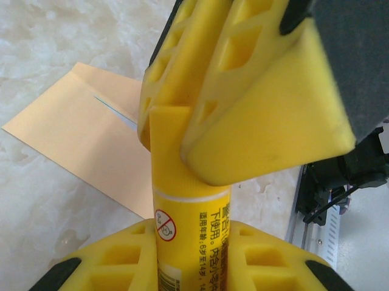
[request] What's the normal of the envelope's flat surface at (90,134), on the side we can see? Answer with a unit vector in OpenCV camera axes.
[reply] (0.49, -0.36, -0.80)
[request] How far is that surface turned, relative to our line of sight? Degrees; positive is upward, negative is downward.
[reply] 23
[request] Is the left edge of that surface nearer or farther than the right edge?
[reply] Nearer
